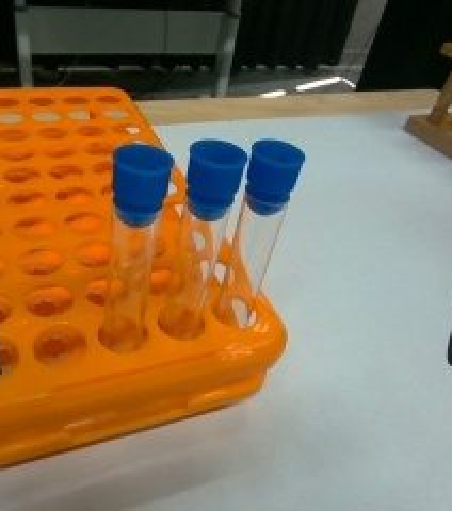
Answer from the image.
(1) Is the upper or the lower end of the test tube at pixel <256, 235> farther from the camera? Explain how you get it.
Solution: Ends: upper <283, 142>; lower <229, 325>
Axis, lower to upper (right, down, forward): (0.19, -0.76, -0.63)
Result: the lower end
